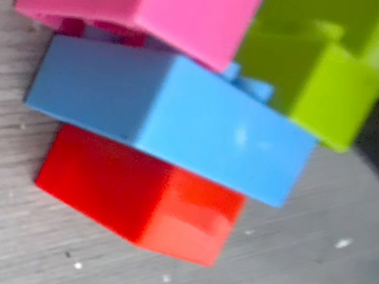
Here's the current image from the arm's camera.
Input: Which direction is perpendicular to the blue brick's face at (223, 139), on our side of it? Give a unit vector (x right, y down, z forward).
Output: (0.83, 0.26, -0.49)
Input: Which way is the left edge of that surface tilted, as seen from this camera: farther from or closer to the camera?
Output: closer
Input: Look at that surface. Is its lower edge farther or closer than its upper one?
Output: farther
